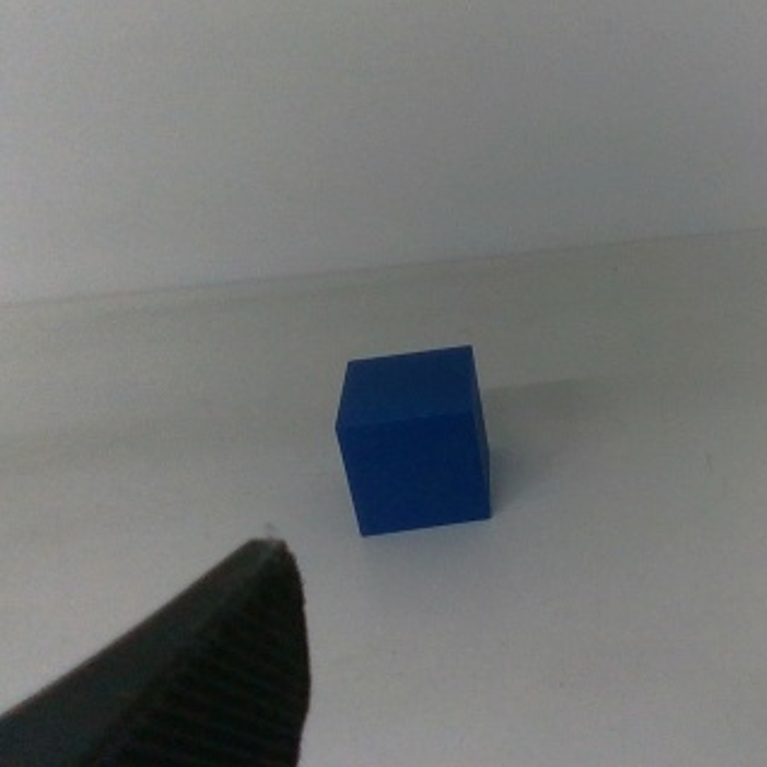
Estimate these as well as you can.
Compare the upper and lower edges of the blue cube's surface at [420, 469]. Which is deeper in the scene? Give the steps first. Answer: Normal (right, down, forward): (-0.01, 0.55, -0.84)
Result: Lower.
